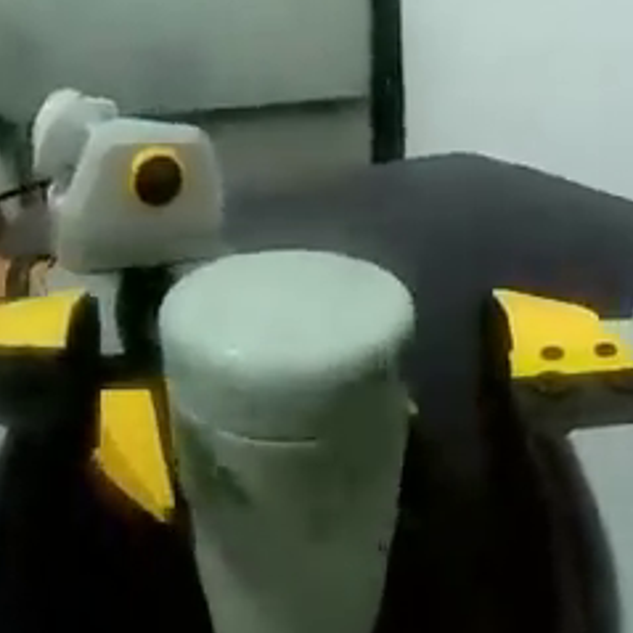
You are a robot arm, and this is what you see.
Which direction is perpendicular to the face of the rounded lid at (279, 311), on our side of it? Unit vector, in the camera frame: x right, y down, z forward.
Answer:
(-0.02, -0.83, -0.55)
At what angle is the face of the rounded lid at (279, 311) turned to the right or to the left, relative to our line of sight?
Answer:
4° to the left
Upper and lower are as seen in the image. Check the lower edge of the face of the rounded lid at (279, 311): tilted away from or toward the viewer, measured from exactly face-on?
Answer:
toward the viewer
